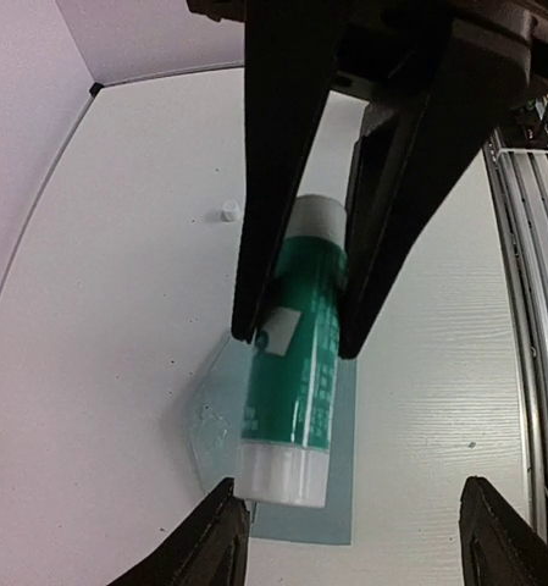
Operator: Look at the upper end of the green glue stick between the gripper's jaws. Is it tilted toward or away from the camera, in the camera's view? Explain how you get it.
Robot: Ends: upper (x=320, y=196); lower (x=278, y=503)
Axis, lower to upper (right, down, forward): x=0.17, y=-0.89, z=0.43
Result: away
